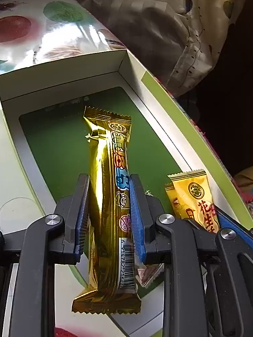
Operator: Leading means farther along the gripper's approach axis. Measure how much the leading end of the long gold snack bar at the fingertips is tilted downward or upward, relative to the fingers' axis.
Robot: Upward by 38°
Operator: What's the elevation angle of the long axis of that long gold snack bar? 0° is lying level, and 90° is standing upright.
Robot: 3°
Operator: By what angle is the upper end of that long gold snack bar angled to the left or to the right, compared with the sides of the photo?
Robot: To the left by 1°
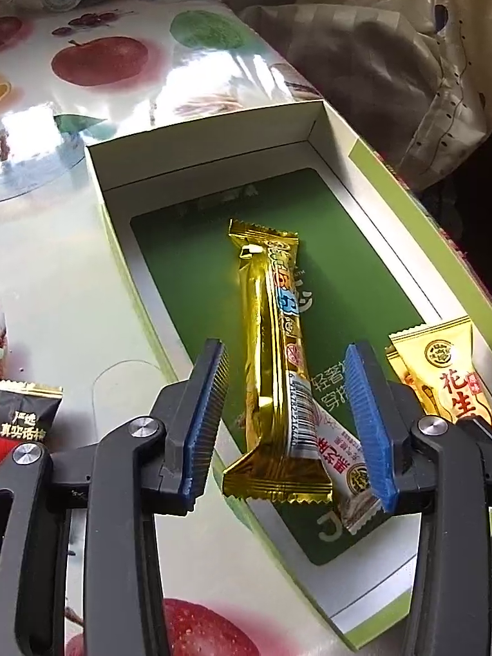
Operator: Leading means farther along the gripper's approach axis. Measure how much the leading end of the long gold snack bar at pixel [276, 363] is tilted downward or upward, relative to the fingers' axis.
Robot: Upward by 29°
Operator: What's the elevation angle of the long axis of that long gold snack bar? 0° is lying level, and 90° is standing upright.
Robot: 12°
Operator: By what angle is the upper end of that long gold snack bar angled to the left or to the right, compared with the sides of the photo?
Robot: To the left by 4°
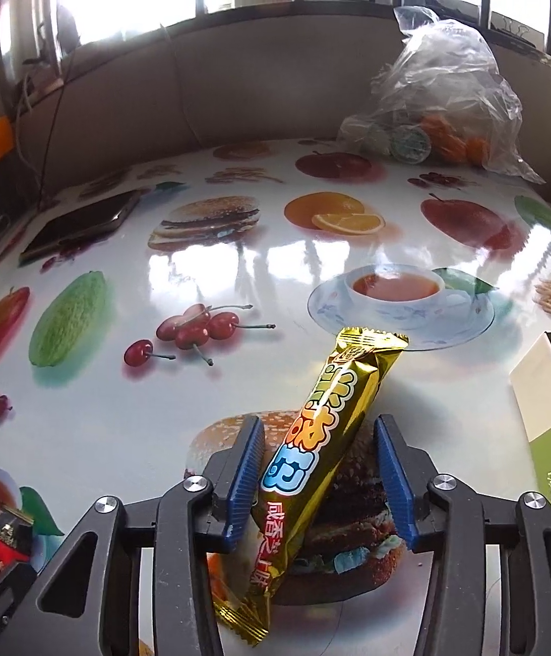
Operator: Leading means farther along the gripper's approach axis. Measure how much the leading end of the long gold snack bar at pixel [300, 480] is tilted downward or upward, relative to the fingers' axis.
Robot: Upward by 39°
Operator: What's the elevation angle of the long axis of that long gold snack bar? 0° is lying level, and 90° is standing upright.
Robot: 1°
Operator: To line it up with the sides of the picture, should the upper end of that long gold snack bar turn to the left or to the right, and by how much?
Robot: Turn it to the left by 26°
